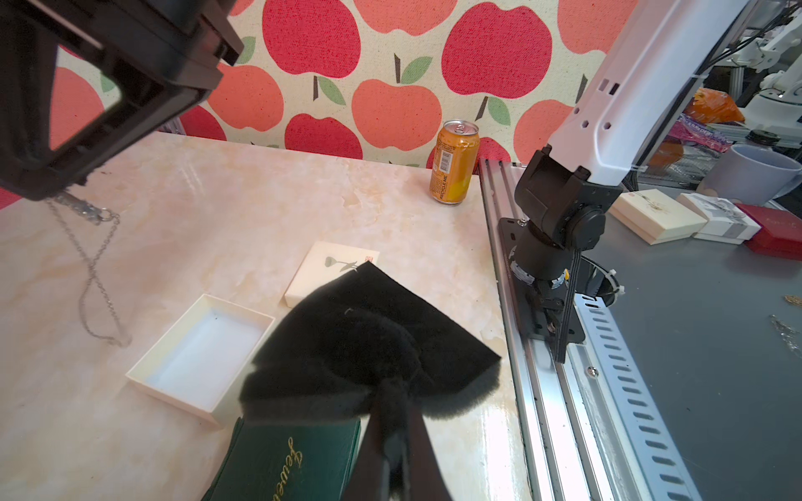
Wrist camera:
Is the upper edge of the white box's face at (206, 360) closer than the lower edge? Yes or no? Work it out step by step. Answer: Normal (right, down, forward): [0.08, -0.73, -0.68]
Result: no
